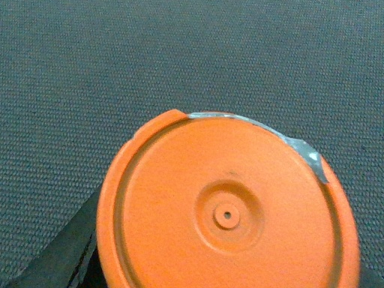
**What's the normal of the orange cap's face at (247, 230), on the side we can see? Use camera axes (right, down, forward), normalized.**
x=0.13, y=-0.28, z=-0.95

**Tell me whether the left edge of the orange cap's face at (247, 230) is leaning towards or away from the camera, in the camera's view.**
Towards

